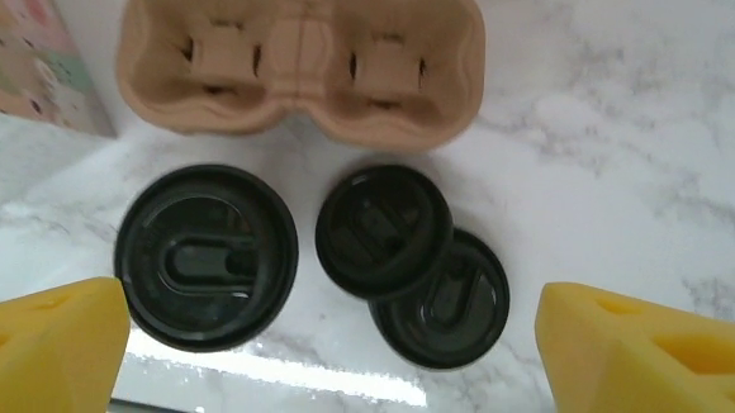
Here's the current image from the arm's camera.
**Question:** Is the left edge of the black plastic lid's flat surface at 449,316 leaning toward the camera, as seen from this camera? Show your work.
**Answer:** Normal (right, down, forward): x=0.14, y=0.11, z=-0.98
Result: Yes

